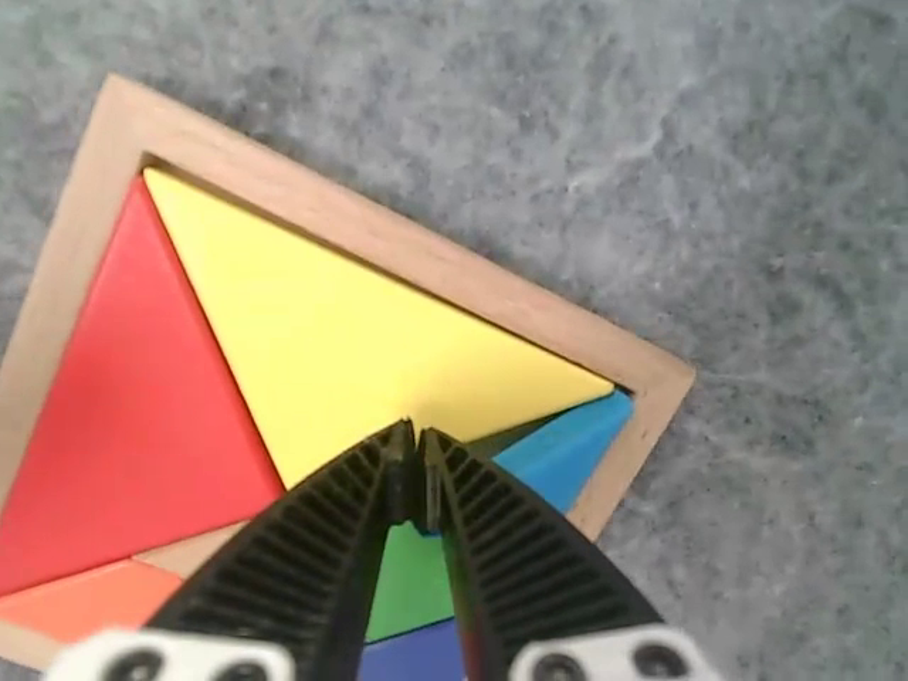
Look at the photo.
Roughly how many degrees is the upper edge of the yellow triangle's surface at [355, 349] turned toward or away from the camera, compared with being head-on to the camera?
Toward by 17 degrees.
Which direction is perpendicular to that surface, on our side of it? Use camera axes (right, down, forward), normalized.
(0.06, 0.28, -0.96)
